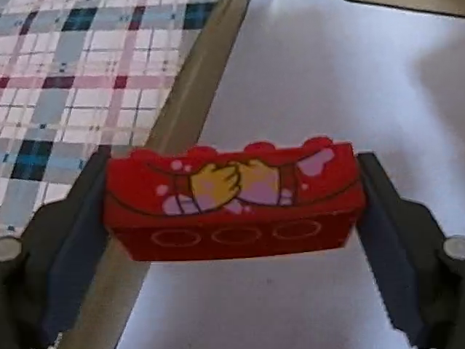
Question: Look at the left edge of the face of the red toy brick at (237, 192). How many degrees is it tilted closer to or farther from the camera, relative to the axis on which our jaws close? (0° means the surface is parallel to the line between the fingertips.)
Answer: 3° farther from the camera.

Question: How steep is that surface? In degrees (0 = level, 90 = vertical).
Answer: 5°.

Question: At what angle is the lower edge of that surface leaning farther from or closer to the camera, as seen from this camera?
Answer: 25° closer to the camera.

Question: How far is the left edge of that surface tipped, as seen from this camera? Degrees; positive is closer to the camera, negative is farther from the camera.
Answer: -2

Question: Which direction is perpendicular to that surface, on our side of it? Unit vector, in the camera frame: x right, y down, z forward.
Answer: x=-0.04, y=-0.45, z=-0.89

